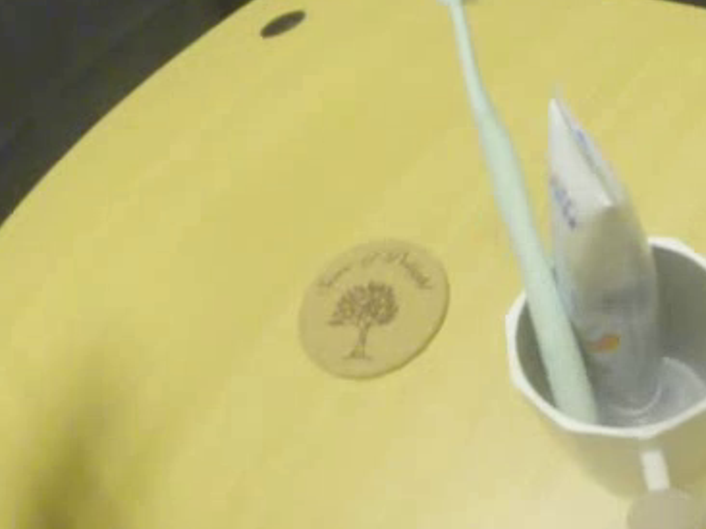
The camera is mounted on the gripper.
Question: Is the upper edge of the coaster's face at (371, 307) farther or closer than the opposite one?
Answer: Farther.

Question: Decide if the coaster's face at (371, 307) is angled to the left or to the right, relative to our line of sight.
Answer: To the left.

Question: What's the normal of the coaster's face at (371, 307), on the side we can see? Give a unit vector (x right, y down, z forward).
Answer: (-0.42, -0.59, -0.69)

